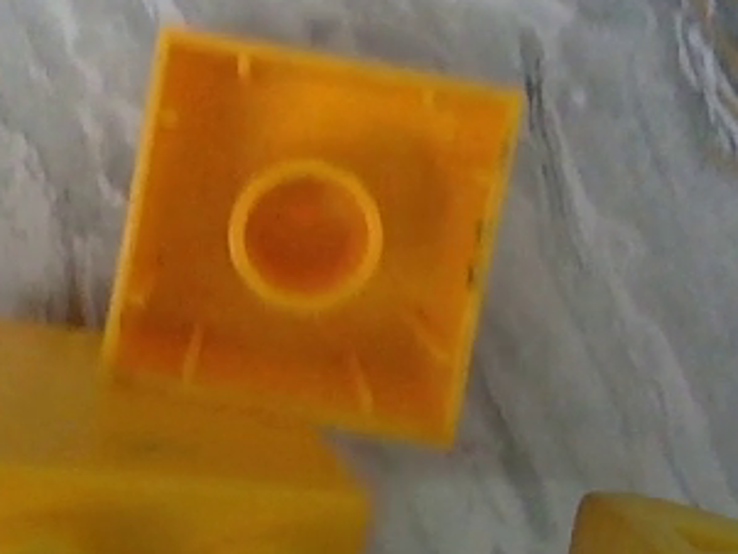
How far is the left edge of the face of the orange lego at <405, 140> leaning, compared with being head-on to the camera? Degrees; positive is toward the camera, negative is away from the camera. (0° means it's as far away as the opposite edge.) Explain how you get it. Normal (right, down, forward): (0.08, 0.31, -0.95)
Result: 7
